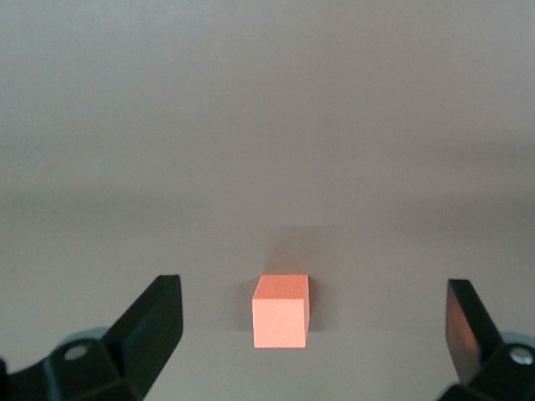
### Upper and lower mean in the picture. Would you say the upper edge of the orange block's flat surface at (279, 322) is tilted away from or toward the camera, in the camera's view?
toward

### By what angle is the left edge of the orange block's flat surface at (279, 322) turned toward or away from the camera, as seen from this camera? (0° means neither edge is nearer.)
7° away

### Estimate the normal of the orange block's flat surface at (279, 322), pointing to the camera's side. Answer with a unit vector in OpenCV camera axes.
(-0.14, 0.28, -0.95)

